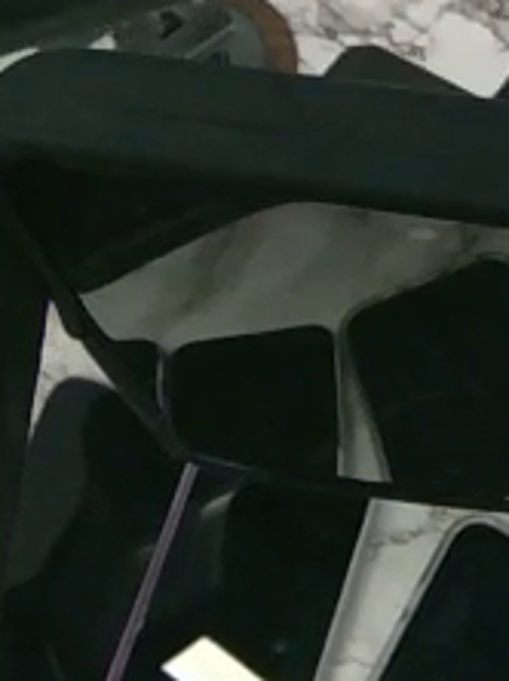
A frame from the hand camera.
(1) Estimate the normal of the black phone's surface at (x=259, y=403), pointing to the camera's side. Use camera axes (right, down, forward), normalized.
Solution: (-0.17, 0.89, -0.42)
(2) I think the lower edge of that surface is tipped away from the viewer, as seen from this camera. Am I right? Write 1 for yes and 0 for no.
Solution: 1
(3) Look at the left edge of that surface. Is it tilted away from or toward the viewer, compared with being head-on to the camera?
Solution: Away from the viewer
